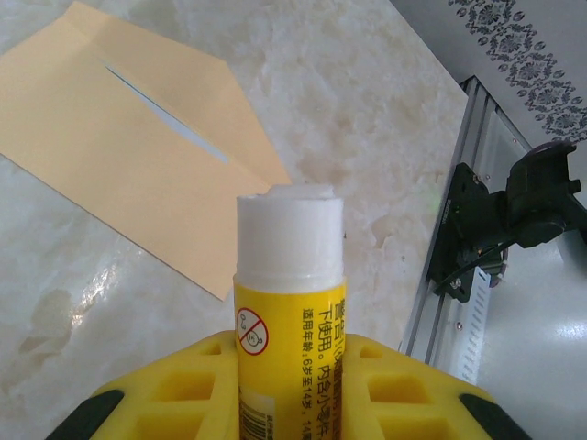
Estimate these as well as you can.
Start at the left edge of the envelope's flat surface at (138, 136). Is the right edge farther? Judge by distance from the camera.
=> Yep.
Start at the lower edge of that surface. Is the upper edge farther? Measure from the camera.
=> Yep.
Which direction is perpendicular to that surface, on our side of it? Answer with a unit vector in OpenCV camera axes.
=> x=0.55, y=-0.26, z=-0.80
